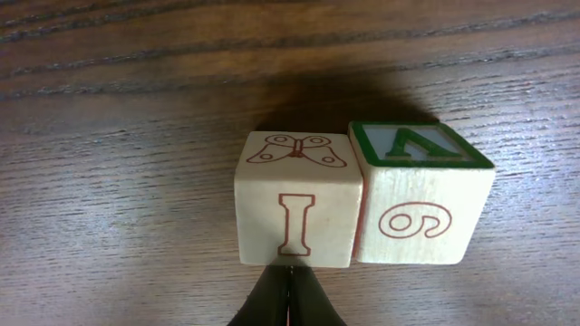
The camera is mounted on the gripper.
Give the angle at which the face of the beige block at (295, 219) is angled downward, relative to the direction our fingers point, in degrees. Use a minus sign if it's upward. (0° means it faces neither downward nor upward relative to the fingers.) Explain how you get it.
Normal (right, down, forward): [-0.03, 0.47, -0.88]
Fingers: [0.00, -0.42, 0.91]
Result: 3
